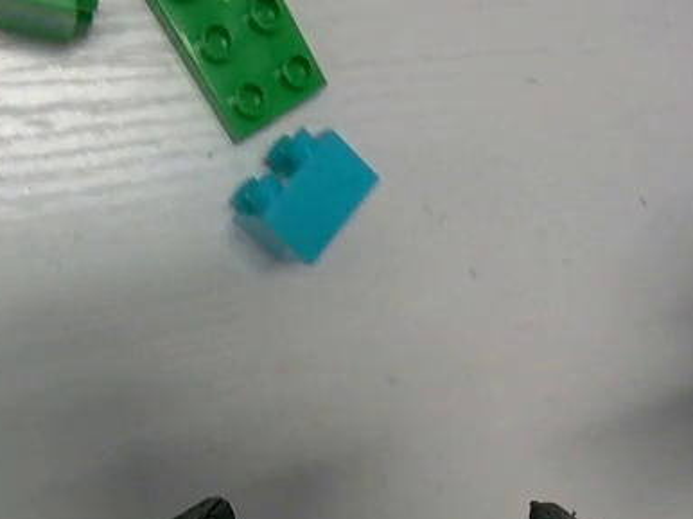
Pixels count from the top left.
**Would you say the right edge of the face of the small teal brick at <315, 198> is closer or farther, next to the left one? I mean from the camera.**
Farther.

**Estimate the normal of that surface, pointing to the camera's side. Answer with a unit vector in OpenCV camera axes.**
[0.36, 0.06, -0.93]

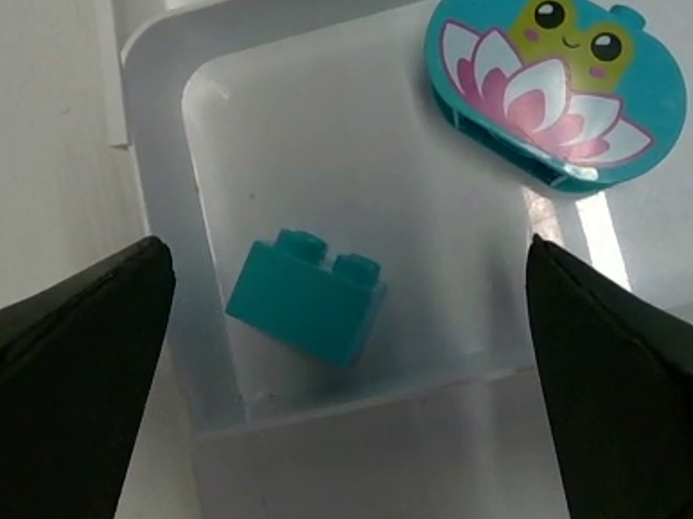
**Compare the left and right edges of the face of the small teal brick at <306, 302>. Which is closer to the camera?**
The right edge.

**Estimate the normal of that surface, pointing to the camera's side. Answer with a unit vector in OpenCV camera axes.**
[-0.17, 0.00, -0.99]

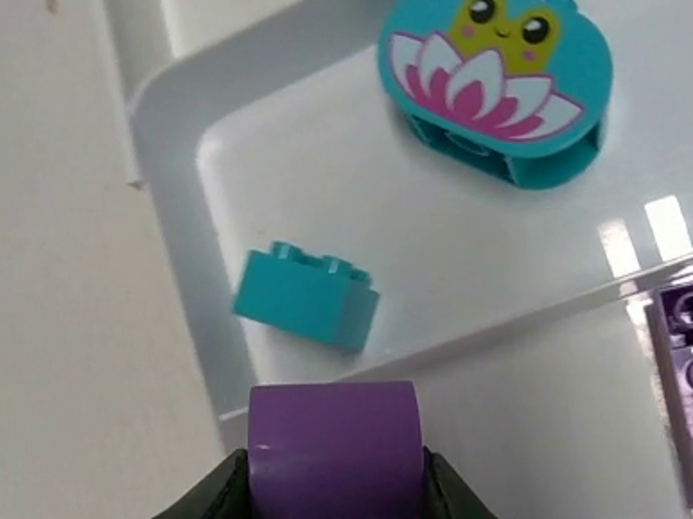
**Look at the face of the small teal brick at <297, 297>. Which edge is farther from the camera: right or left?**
The left edge.

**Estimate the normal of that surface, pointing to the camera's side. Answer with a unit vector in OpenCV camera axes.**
[-0.33, -0.19, -0.92]

